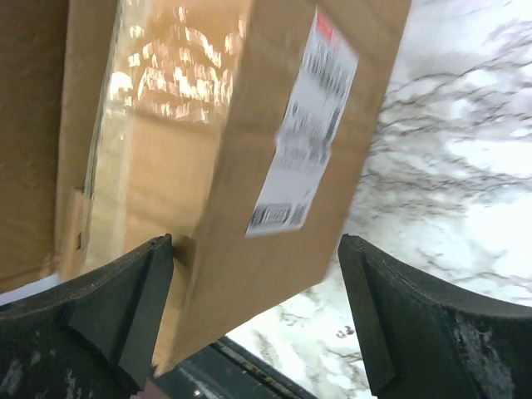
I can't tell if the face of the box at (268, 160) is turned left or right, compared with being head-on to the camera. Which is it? right
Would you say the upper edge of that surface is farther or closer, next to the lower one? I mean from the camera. closer
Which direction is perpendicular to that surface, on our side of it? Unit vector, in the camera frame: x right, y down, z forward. (0.78, 0.37, -0.51)
